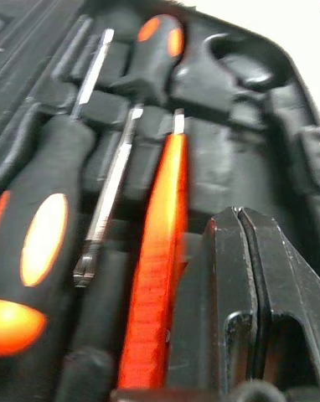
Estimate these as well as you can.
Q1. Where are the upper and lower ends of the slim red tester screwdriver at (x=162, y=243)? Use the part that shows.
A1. (x=183, y=111) and (x=140, y=390)

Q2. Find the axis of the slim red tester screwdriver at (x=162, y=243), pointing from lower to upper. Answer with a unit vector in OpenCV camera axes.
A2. [0.13, -0.75, 0.65]

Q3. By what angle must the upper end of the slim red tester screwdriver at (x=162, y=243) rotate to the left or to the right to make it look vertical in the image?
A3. Turn it to the left by 9°

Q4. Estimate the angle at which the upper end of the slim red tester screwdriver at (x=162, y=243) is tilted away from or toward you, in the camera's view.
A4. Away from me by 40°

